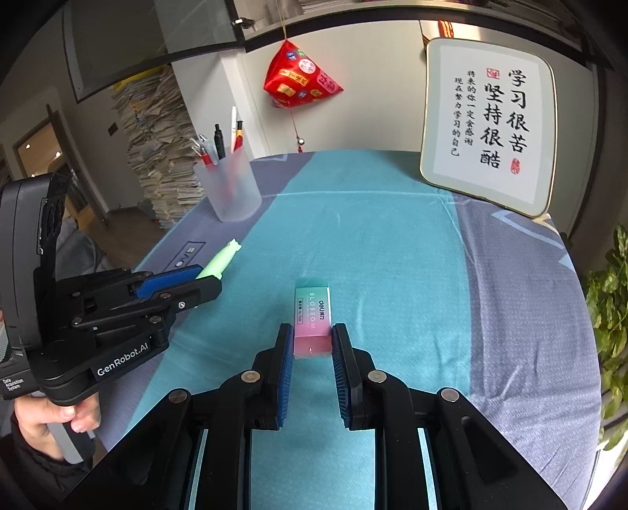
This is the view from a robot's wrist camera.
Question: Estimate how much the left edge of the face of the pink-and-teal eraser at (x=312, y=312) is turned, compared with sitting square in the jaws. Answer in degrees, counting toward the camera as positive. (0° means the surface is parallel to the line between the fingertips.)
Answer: -1

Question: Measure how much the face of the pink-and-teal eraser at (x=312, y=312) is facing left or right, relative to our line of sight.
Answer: 1° left

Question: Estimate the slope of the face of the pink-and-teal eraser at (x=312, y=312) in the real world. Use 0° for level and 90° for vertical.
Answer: 12°

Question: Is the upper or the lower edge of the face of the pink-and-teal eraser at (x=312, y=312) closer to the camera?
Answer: the lower edge

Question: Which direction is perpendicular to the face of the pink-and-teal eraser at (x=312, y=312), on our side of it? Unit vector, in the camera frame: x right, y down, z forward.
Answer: x=-0.01, y=-0.69, z=-0.72

